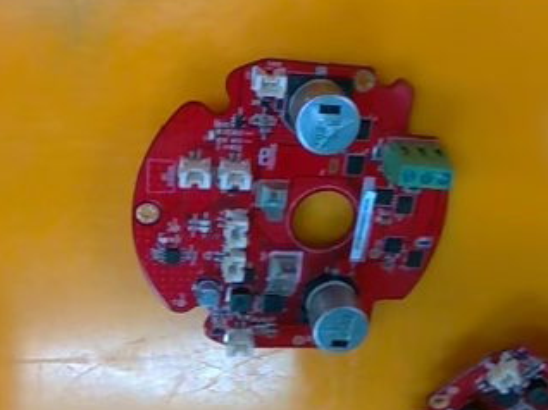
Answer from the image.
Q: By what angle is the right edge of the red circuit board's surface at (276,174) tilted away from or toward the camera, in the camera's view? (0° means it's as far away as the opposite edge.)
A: Away by 7 deg
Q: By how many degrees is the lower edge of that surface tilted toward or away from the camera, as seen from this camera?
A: Away by 26 deg
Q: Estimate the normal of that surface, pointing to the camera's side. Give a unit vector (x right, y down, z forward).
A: (0.10, 0.47, -0.87)
